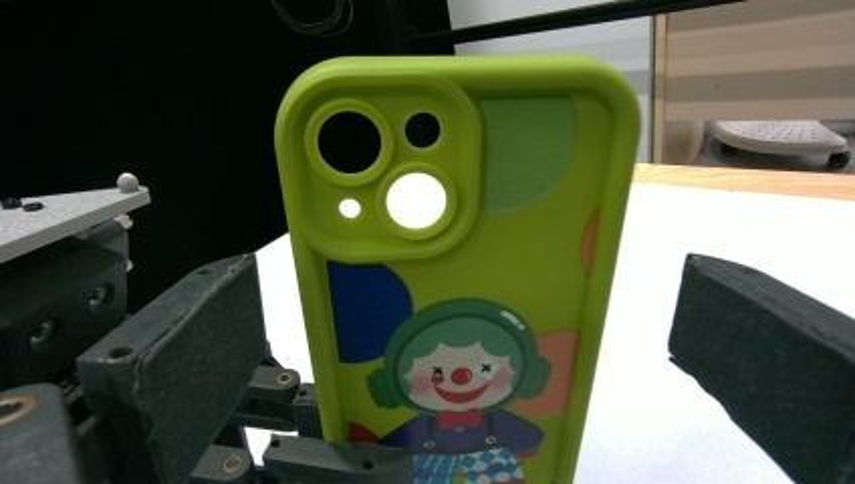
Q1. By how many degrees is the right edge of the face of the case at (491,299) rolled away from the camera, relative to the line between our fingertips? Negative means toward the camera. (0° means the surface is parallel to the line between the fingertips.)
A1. 2

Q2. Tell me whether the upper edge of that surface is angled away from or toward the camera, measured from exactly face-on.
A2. Toward

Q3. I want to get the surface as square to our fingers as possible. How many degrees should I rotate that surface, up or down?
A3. Turn it 7 deg up

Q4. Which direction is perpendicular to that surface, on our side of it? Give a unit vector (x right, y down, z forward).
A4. x=0.04, y=0.42, z=-0.91

